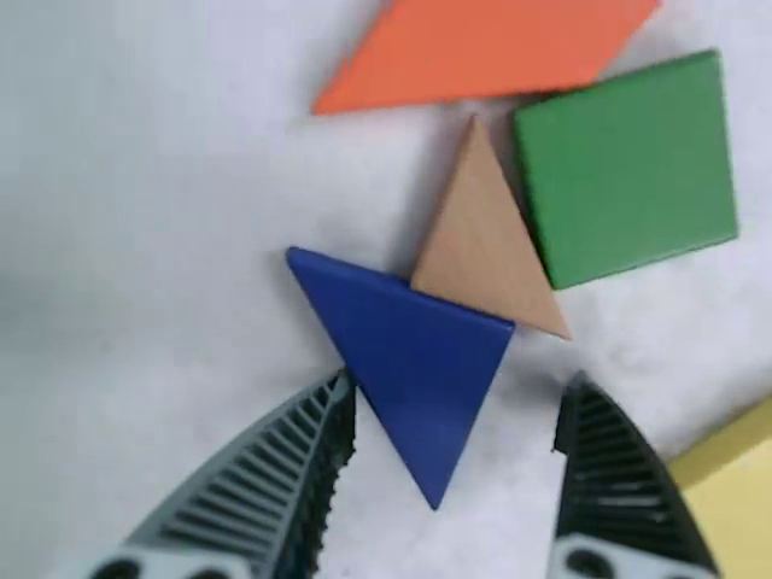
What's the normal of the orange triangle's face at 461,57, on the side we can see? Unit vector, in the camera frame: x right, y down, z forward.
(-0.01, 0.43, -0.90)

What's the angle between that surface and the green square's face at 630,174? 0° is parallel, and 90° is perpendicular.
2 deg

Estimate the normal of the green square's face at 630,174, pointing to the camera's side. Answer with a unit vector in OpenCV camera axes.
(-0.02, 0.39, -0.92)

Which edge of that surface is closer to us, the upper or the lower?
the upper edge

